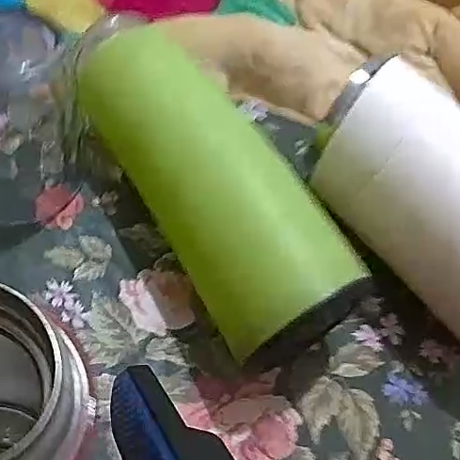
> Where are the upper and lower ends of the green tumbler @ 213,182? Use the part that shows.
102,31 and 309,343
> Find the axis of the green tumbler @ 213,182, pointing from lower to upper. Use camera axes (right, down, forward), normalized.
x=-0.50, y=-0.78, z=0.37
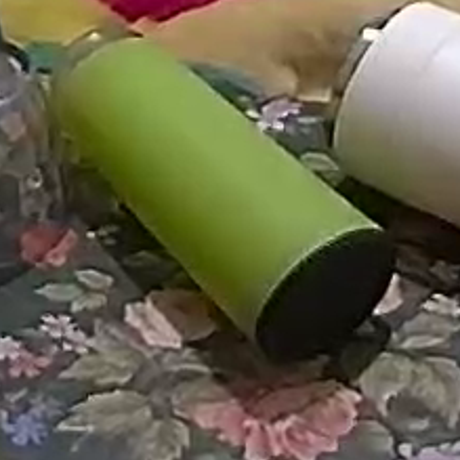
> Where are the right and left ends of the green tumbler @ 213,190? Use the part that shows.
356,327 and 73,48
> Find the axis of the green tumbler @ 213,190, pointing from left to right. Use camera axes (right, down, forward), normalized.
x=0.57, y=0.59, z=-0.57
